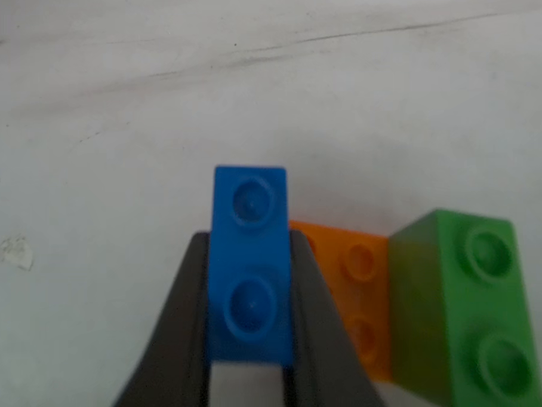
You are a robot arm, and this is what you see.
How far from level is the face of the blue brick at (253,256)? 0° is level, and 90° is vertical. 9 degrees.
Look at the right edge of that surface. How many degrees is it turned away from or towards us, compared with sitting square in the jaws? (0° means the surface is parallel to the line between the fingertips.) 3 degrees towards.
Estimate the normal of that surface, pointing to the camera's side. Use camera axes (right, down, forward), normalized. [0.01, -0.05, -1.00]
